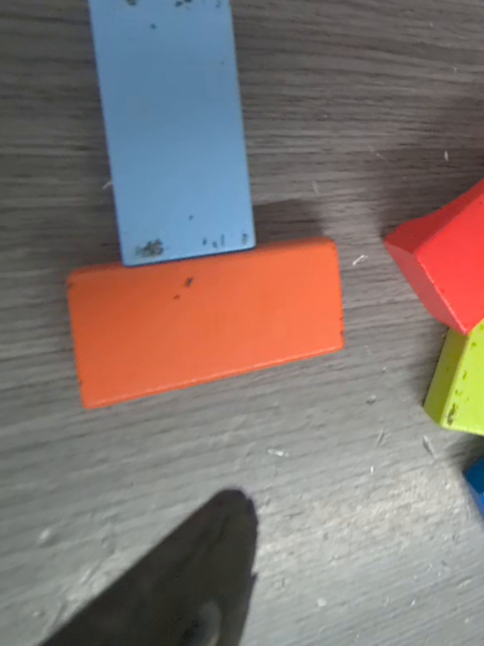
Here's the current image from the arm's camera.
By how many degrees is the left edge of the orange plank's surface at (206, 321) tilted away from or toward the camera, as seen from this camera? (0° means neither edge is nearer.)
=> 2 degrees toward the camera
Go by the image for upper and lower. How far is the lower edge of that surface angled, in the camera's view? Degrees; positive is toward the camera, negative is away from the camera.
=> -13
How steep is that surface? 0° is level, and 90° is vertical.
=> 1 degree
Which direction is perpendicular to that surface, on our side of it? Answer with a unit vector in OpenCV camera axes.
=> [0.09, 0.22, -0.97]
